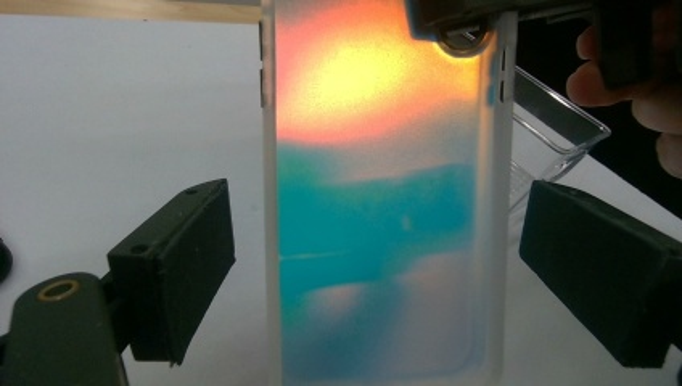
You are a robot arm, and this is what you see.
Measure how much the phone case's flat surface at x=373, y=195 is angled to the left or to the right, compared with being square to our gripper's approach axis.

To the right by 7°

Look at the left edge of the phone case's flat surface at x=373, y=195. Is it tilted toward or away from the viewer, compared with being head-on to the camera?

Toward the viewer

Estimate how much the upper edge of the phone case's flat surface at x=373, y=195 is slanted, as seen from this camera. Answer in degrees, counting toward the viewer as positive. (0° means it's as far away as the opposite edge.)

3

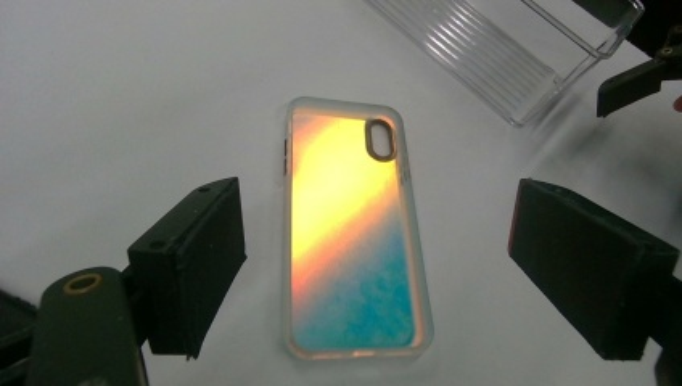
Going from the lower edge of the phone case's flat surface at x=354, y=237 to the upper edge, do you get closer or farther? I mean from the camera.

Farther

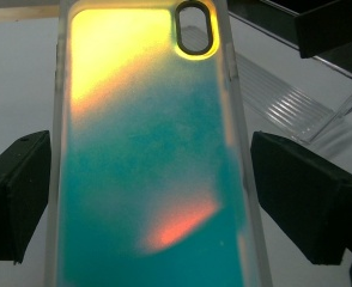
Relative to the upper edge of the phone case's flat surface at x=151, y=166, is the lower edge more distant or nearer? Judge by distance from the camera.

Nearer

